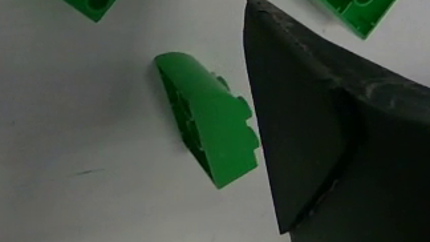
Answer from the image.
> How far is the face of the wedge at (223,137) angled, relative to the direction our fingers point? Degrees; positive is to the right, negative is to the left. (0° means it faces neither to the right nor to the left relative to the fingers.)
25
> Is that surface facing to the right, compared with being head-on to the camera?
yes
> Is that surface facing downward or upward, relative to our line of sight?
down
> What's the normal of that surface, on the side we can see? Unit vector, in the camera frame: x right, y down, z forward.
x=0.47, y=0.53, z=-0.71
